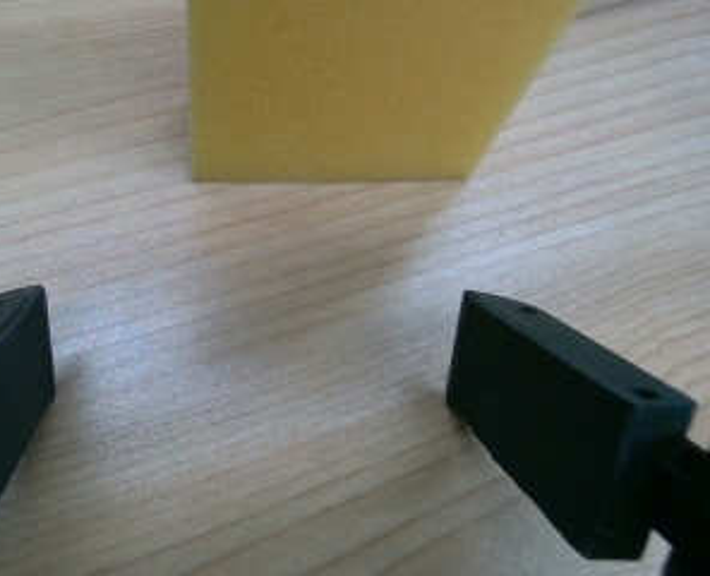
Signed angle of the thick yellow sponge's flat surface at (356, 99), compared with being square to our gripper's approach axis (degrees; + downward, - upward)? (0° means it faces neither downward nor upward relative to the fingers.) 42
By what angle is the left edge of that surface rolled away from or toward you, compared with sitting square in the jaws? 1 deg toward.
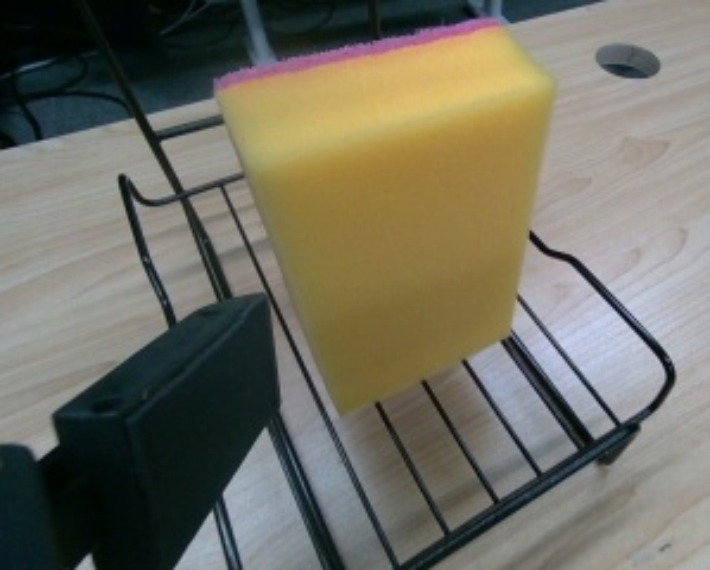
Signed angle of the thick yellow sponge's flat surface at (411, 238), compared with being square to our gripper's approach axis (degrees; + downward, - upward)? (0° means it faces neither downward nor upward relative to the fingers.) 34
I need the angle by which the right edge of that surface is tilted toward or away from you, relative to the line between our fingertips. 24 deg away.
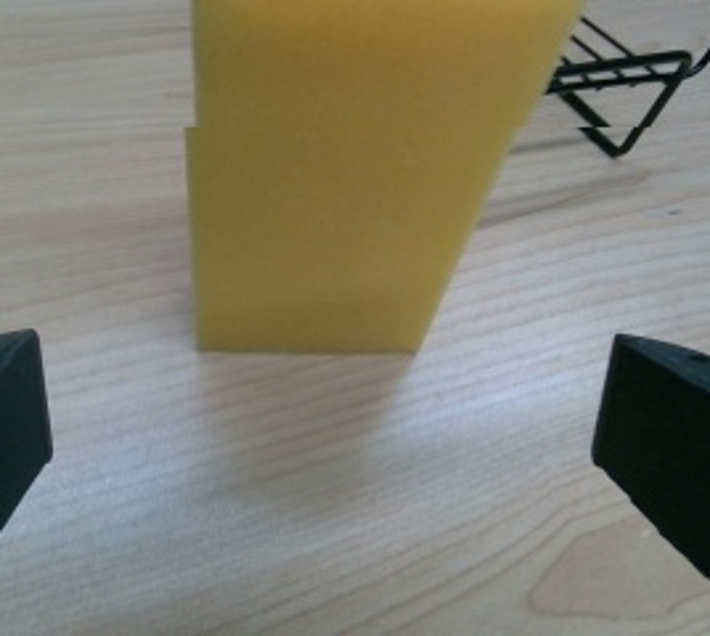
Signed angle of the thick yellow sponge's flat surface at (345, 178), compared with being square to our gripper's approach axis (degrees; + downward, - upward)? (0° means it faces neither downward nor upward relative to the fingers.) 34
